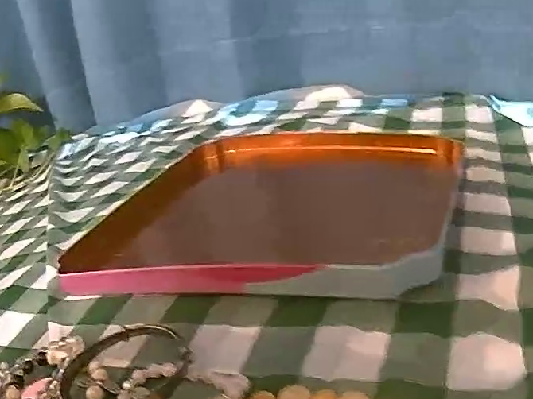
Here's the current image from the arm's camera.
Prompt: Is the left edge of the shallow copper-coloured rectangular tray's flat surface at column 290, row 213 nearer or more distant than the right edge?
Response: more distant

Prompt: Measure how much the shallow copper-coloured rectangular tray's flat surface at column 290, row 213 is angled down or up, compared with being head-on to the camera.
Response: 66 degrees up

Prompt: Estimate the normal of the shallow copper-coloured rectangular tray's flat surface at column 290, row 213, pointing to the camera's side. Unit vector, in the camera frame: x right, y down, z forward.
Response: [-0.18, -0.92, -0.36]

